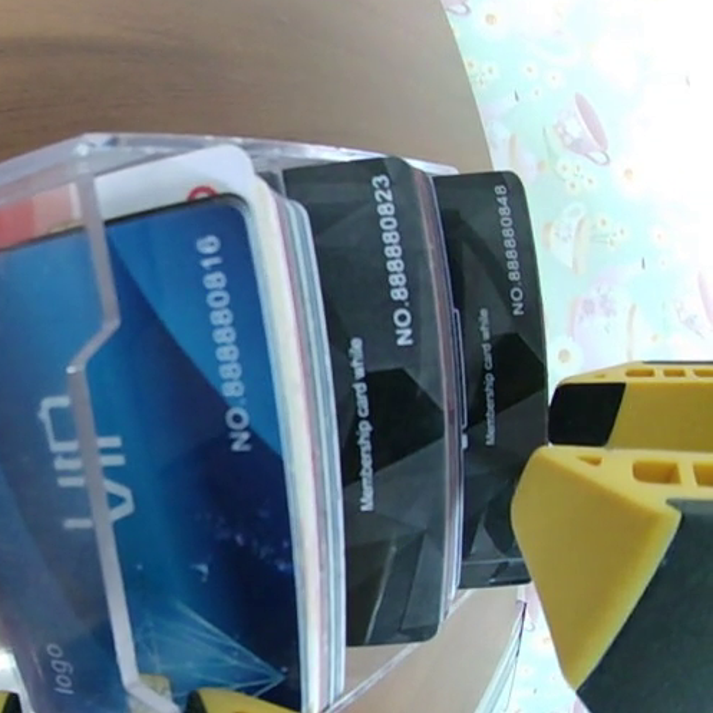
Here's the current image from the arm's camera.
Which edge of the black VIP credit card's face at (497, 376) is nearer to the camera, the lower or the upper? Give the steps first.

Normal (right, down, forward): x=0.11, y=0.12, z=-0.99
Result: upper

